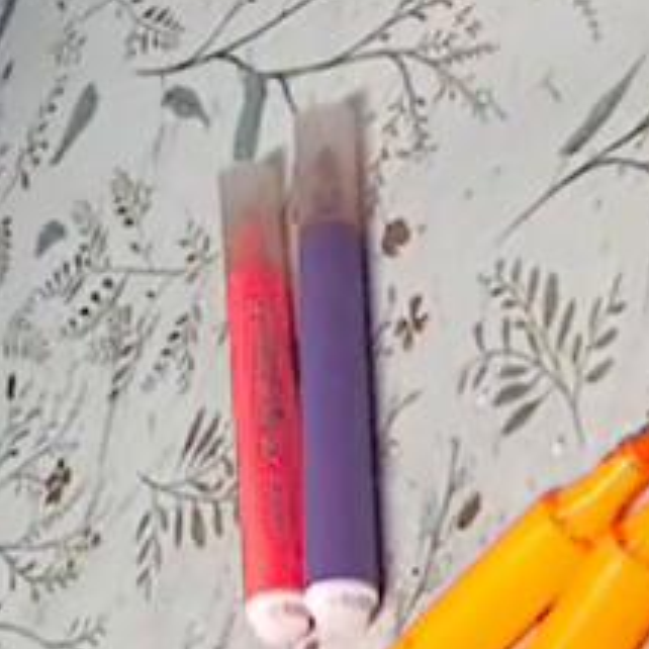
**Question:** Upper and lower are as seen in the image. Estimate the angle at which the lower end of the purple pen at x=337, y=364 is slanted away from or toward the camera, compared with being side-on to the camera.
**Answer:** 38 deg toward the camera.

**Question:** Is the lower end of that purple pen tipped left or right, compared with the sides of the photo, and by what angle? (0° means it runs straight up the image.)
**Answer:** 3 deg right.

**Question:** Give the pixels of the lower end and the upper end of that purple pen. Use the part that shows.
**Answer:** x=350, y=631 and x=324, y=101

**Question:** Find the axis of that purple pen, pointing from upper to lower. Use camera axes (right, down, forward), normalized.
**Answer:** (0.04, 0.78, -0.62)

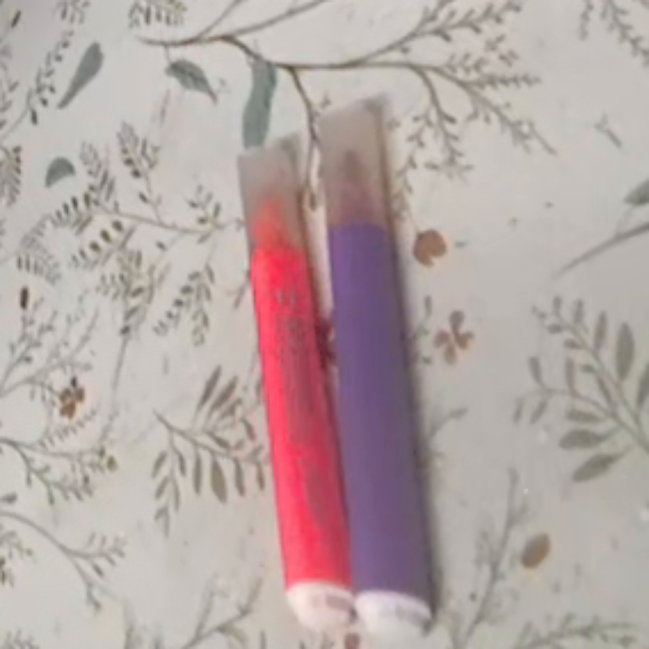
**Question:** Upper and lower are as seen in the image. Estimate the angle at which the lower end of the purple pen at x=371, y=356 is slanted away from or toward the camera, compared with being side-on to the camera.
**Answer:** 32 deg toward the camera.

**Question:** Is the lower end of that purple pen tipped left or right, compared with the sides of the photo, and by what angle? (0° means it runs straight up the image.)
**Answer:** 5 deg right.

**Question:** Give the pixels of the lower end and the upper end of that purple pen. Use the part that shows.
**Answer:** x=396, y=631 and x=348, y=102

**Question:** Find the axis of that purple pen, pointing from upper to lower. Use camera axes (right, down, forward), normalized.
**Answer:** (0.02, 0.84, -0.53)

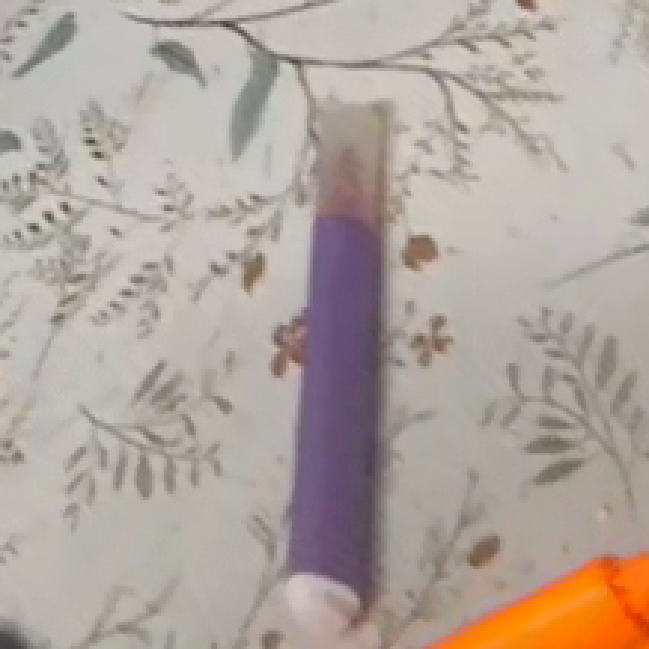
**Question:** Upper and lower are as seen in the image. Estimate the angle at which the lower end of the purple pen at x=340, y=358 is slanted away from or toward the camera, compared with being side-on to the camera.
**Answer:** 42 deg toward the camera.

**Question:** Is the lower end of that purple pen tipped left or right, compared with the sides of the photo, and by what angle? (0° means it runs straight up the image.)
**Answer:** 3 deg left.

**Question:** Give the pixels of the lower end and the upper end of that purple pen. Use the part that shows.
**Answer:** x=327, y=634 and x=352, y=100

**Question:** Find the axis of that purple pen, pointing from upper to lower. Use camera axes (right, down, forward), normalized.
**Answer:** (-0.07, 0.74, -0.67)

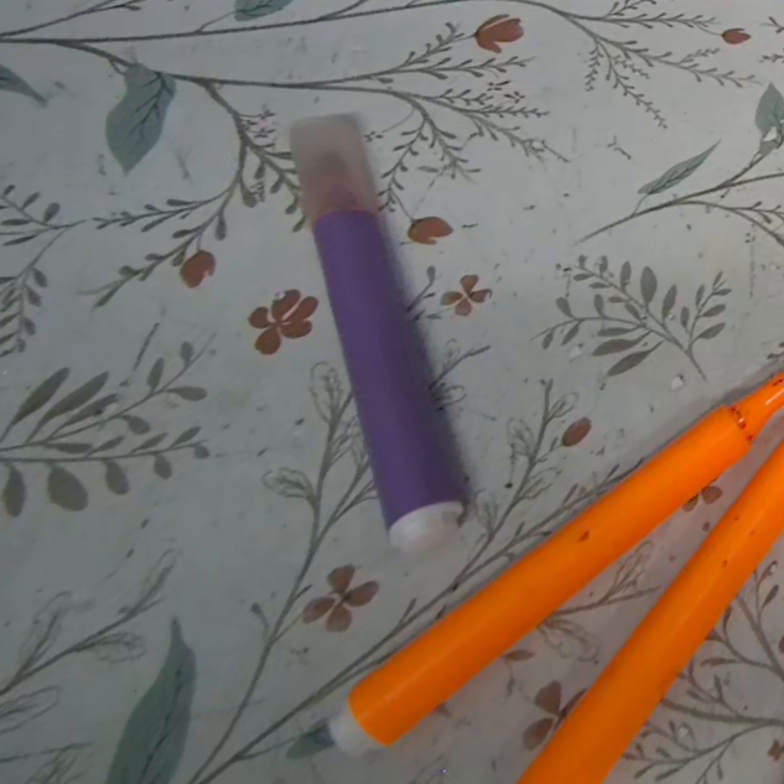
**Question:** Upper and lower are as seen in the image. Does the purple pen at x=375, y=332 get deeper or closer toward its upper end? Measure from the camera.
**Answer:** Deeper.

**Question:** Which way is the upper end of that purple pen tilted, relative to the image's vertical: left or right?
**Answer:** Left.

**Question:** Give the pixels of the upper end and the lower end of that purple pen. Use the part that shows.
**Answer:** x=317, y=117 and x=434, y=548

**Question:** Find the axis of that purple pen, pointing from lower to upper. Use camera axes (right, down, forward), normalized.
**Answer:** (-0.26, -0.82, 0.51)

